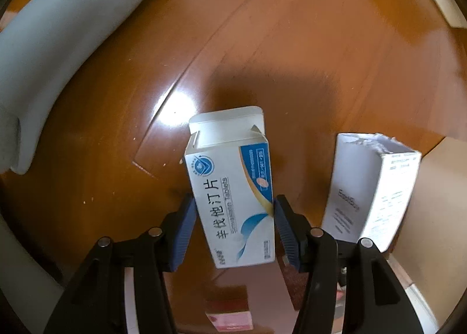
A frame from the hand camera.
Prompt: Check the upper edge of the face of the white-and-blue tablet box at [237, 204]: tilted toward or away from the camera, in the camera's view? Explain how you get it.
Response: Normal (right, down, forward): x=0.03, y=0.33, z=-0.94
Result: Toward.

